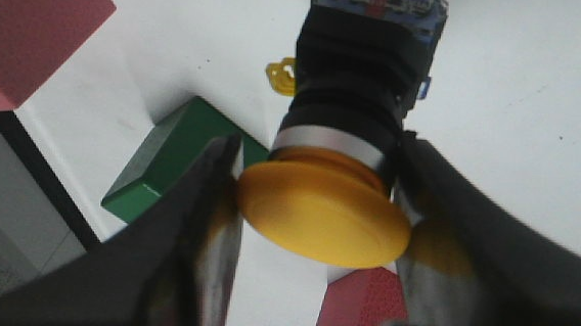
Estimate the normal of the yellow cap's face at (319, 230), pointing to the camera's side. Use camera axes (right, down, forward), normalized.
x=-0.33, y=0.78, z=-0.54
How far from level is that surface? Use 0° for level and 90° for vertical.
2 deg
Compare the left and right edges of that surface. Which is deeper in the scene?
left
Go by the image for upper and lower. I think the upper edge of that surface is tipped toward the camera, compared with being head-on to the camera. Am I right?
yes
